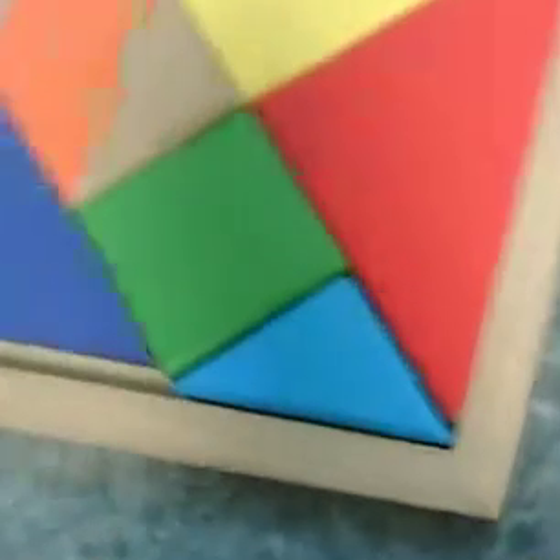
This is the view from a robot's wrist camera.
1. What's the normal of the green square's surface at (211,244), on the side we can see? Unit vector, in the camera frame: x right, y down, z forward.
[-0.36, -0.36, -0.86]
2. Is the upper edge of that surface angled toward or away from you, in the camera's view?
Away.
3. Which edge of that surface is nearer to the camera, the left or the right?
Right.
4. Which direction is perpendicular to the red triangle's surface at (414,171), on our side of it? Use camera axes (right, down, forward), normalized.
[-0.33, -0.35, -0.87]
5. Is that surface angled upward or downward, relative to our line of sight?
Up.
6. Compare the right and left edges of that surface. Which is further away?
Left.
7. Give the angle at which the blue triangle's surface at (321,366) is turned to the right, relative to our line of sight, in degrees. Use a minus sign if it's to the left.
-18
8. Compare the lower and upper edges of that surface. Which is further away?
Upper.
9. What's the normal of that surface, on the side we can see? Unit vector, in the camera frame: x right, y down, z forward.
[-0.33, -0.35, -0.88]
